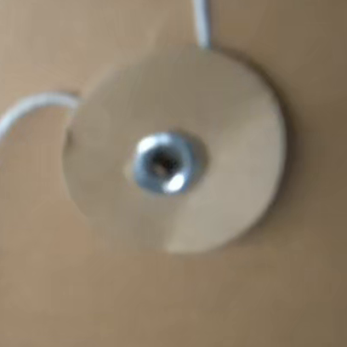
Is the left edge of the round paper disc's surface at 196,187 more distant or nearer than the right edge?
nearer

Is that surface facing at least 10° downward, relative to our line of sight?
yes

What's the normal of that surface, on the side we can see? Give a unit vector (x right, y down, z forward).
x=0.11, y=0.32, z=-0.94

